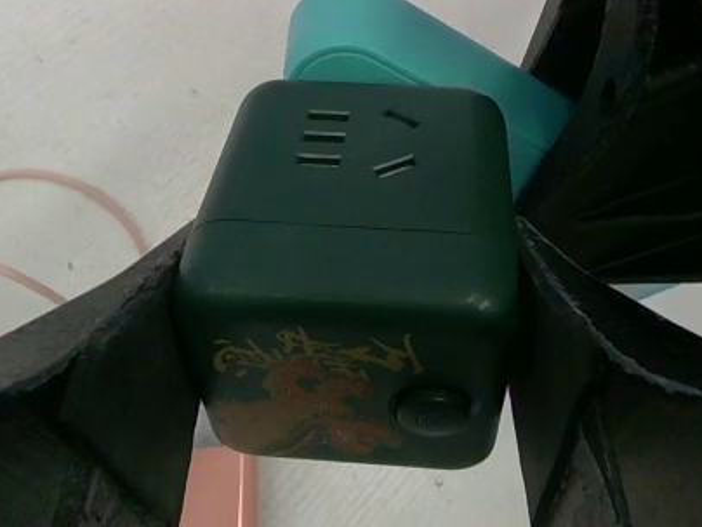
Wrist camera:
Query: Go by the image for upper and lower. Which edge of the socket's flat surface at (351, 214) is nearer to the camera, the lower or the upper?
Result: Lower
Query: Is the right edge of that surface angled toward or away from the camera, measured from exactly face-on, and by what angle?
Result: 2 degrees toward
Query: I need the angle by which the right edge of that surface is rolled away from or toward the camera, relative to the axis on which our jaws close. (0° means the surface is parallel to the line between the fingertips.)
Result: 0 degrees
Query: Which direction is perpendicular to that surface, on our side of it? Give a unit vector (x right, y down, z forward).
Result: x=-0.03, y=-0.59, z=-0.81
